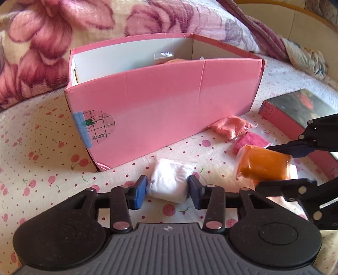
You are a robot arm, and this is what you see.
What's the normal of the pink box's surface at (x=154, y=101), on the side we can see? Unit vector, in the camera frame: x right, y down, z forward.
(0.50, 0.61, -0.61)
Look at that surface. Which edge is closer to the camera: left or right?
The left edge
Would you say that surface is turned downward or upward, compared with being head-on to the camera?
Down
